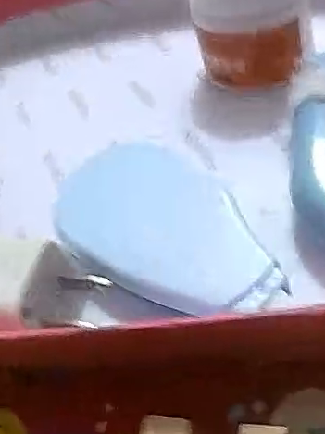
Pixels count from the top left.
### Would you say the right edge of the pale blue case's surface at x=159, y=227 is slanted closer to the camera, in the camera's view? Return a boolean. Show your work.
Normal (right, down, forward): x=-0.28, y=-0.61, z=-0.74
Result: True

